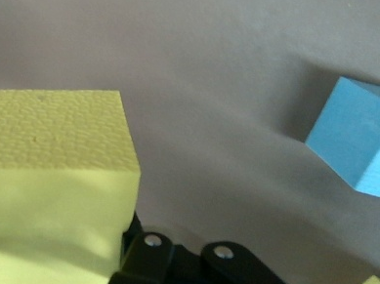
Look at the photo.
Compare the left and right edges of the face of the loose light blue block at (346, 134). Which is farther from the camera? The left edge
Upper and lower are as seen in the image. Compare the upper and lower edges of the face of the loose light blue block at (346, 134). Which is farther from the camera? The upper edge
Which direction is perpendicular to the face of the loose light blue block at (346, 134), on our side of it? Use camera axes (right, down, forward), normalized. x=-0.90, y=-0.24, z=-0.36
